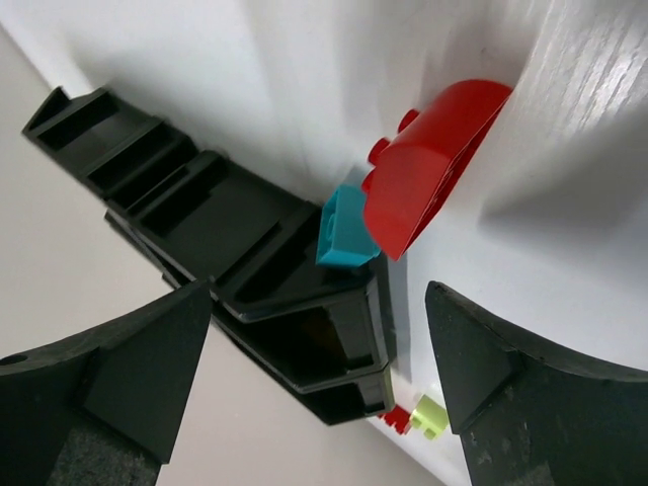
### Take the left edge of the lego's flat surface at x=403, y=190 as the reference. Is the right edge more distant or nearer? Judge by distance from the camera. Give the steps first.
Normal (right, down, forward): (-0.62, 0.70, -0.37)
Result: nearer

